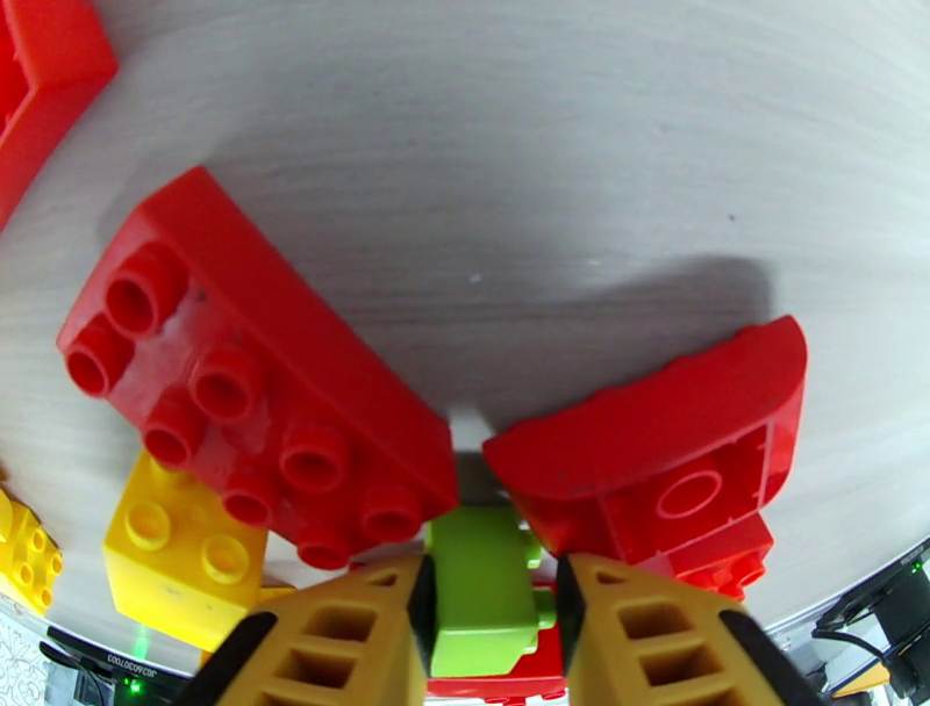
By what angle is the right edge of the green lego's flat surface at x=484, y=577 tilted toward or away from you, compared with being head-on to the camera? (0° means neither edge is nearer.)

away from me by 7°

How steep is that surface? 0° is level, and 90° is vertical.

89°

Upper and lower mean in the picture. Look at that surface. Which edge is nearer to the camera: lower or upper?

the lower edge

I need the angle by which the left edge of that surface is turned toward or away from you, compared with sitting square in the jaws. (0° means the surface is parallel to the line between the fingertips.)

toward me by 5°

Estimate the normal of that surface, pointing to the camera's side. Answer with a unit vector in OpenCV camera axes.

x=0.08, y=-0.82, z=-0.57

